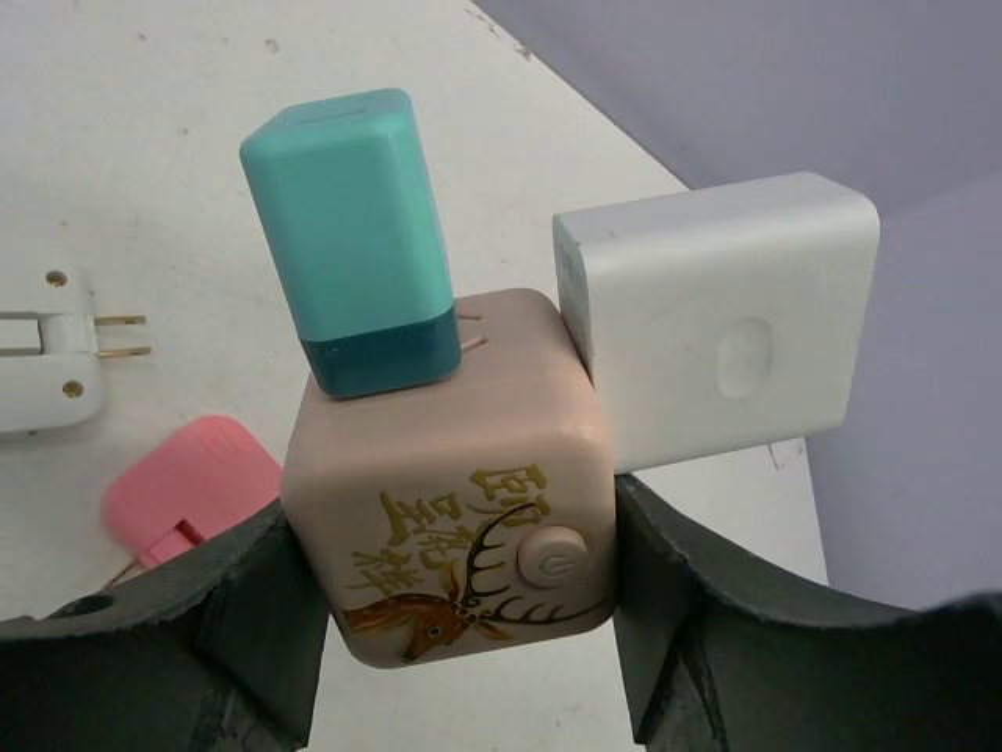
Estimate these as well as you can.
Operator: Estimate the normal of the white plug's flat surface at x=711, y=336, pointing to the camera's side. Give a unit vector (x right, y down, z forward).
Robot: x=0.10, y=0.44, z=-0.89
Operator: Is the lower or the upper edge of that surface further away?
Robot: Lower.
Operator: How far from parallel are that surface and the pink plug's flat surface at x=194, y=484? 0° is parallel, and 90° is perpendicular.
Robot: 55 degrees.
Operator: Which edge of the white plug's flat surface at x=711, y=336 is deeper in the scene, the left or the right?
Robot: Right.
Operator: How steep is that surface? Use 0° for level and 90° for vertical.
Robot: 56 degrees.
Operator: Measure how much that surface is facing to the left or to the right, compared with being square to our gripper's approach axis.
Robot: Right by 6 degrees.
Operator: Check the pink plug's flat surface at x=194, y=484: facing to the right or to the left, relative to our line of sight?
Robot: Right.
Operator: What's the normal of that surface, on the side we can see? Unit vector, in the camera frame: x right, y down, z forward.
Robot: x=0.66, y=-0.27, z=-0.70
